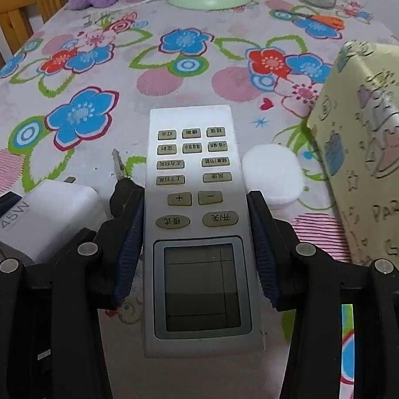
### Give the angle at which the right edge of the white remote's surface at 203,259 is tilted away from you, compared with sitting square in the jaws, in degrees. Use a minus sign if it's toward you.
-6

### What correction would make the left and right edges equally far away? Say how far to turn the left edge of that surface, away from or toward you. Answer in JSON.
{"turn": "toward", "degrees": 4}

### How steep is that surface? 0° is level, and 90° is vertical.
4 degrees.

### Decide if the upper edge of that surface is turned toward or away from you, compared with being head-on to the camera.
Away.

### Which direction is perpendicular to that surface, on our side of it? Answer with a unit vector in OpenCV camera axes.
(-0.09, -0.43, -0.90)

